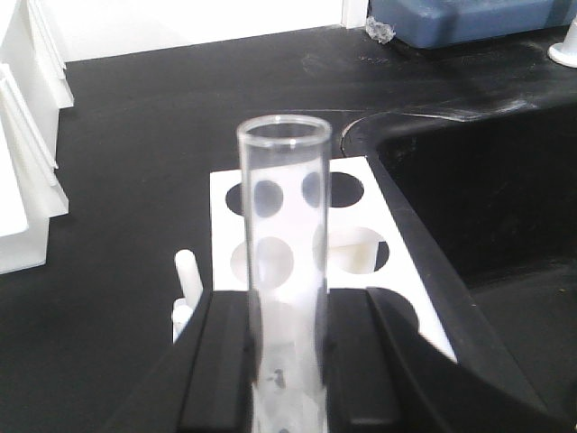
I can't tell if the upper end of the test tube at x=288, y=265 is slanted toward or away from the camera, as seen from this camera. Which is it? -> Toward
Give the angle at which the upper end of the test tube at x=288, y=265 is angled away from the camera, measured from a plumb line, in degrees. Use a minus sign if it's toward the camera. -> 25
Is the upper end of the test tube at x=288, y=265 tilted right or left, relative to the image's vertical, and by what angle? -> Left by 1 degree
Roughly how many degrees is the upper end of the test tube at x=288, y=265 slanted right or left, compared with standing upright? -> Right by 1 degree
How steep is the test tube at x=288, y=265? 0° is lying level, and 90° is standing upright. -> 65 degrees
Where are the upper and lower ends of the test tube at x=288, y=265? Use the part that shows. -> x=285, y=115 and x=291, y=432
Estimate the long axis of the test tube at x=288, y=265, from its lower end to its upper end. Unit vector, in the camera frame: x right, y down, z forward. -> (-0.02, -0.93, -0.37)
